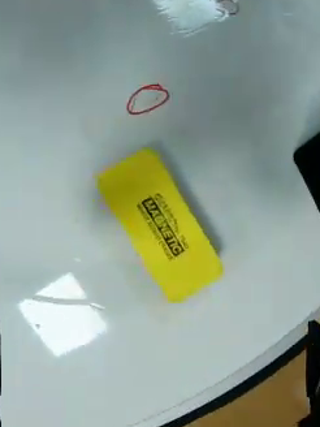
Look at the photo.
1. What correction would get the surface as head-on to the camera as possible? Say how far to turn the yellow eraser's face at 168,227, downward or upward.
Turn it 3° upward
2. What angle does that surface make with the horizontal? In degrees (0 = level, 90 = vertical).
1°
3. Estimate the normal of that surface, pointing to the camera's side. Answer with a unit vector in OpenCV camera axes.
(0.09, 0.01, -1.00)
